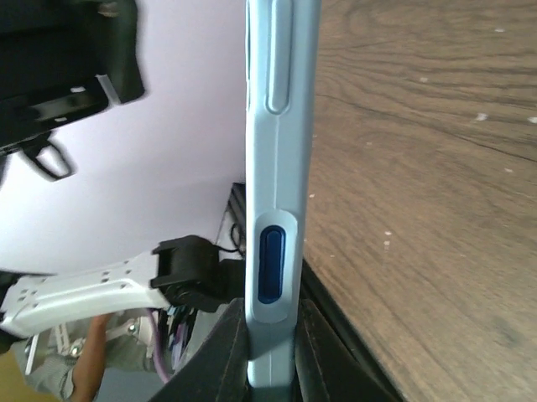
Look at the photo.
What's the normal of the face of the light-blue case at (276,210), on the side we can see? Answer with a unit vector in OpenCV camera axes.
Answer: (0.06, 0.30, -0.95)
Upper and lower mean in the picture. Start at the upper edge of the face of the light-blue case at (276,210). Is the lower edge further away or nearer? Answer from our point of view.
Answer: Further away.
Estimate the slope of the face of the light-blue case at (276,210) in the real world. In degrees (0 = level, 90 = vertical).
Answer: 75 degrees.
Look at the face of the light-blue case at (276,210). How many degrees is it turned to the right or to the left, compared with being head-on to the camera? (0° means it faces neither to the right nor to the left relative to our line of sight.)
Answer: Right by 5 degrees.
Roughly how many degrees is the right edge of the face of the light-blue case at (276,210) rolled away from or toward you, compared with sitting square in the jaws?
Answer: Away by 4 degrees.
